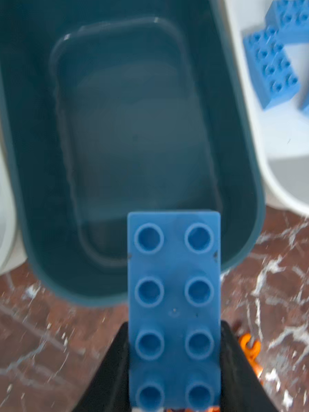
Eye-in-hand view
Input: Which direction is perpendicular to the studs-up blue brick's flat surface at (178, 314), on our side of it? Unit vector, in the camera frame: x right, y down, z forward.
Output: (-0.06, 0.00, -1.00)
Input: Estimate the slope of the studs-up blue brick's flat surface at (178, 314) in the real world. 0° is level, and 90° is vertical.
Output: 4°.
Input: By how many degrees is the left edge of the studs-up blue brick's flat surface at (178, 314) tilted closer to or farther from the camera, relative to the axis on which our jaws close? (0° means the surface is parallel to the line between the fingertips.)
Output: 1° closer to the camera.
